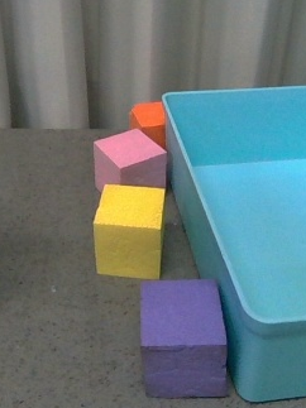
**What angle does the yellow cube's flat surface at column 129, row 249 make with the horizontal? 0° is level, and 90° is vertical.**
89 deg.

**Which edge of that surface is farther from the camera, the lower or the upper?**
Lower.

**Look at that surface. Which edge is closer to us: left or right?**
Right.

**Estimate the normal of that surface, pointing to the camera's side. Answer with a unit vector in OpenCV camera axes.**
x=-0.11, y=0.62, z=-0.78

